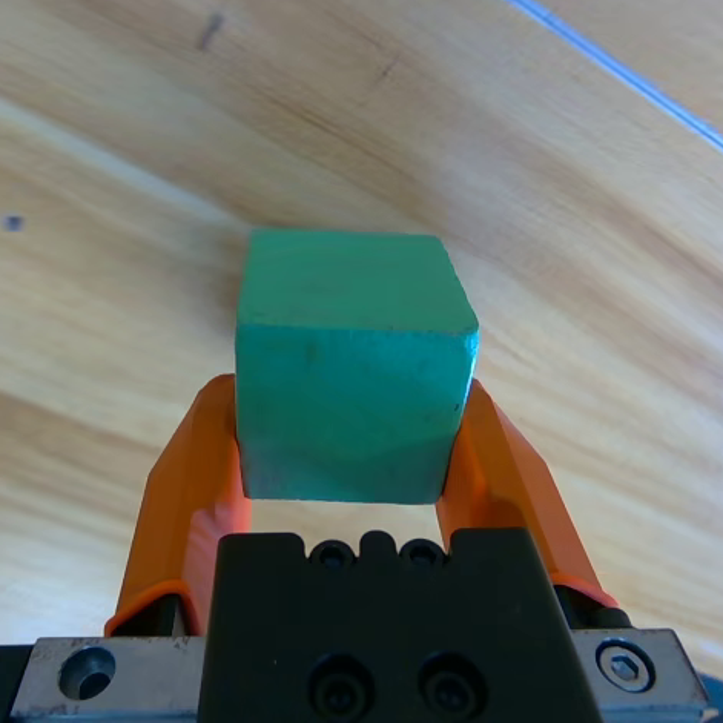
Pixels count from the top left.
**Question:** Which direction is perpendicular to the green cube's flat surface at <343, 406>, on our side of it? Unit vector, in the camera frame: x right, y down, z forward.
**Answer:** x=0.05, y=0.59, z=-0.80

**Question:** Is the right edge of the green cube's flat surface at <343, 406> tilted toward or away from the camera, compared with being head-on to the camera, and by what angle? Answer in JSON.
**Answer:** {"direction": "away", "degrees": 1}

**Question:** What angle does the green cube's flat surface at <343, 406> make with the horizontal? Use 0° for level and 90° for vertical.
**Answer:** 2°

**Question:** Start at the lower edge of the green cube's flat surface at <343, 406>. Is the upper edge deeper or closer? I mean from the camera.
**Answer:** closer

